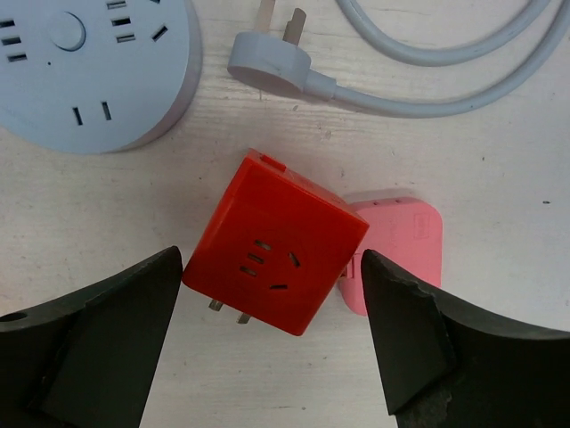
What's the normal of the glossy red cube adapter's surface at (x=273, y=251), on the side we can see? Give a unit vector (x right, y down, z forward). (0.08, 0.23, -0.97)
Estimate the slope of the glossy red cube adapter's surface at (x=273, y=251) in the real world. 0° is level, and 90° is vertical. 1 degree.
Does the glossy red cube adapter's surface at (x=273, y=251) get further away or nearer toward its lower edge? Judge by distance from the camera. Further away.
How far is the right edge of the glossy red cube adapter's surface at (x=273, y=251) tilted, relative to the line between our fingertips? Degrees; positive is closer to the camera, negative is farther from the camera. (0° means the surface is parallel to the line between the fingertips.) -5
